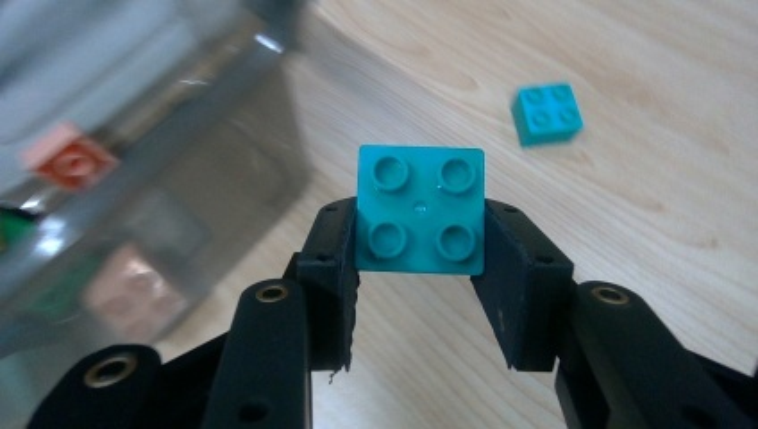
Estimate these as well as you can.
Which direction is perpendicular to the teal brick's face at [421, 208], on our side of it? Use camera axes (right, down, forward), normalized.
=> x=-0.04, y=-0.06, z=-1.00
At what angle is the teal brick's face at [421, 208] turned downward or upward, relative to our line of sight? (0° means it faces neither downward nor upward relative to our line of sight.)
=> Upward by 5 degrees
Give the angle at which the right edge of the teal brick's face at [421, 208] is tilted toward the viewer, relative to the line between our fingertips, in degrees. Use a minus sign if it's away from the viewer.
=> 3
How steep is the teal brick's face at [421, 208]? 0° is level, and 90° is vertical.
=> 15 degrees
